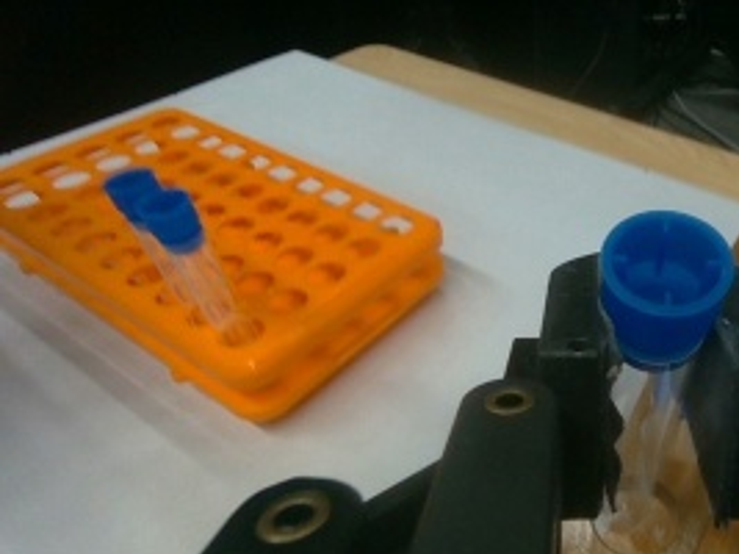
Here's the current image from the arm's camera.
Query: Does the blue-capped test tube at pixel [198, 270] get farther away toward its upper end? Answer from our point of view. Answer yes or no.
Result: No
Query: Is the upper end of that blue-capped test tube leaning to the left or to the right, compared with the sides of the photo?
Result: To the left
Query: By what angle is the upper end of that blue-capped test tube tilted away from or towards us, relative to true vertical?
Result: 7 degrees towards us
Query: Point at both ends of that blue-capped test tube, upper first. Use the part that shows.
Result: [157, 190] and [235, 345]
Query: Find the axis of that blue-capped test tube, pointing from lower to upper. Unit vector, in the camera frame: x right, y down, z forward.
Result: (-0.14, -0.68, -0.72)
